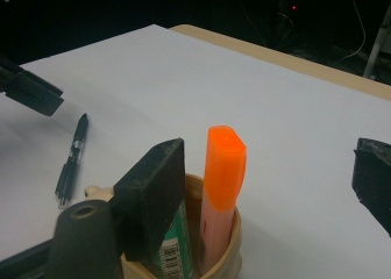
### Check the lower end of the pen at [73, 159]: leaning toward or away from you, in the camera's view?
toward

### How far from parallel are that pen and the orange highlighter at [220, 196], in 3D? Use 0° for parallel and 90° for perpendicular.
81°

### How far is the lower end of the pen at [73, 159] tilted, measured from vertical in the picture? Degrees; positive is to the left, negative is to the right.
16

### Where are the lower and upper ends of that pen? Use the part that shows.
[58, 208] and [86, 114]

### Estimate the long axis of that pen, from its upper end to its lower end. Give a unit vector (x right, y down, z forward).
(0.13, 0.66, -0.74)

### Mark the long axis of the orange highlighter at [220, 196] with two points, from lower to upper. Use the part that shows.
[208, 274] and [230, 126]

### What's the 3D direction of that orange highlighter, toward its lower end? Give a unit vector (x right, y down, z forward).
(-0.06, 0.84, 0.54)

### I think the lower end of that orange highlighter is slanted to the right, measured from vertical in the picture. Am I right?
no

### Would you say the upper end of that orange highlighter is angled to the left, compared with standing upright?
no

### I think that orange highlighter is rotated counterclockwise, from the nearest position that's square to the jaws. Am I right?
no

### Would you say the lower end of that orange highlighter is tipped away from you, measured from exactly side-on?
yes

